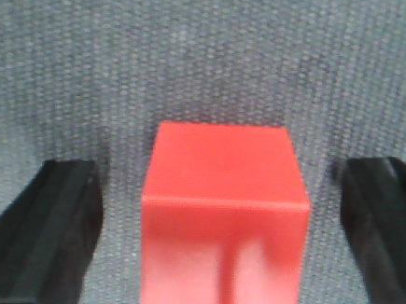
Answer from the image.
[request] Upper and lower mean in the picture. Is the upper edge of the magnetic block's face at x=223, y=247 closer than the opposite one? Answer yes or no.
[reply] Yes
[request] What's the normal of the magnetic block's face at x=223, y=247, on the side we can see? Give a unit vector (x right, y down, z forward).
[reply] [-0.01, 0.50, -0.87]
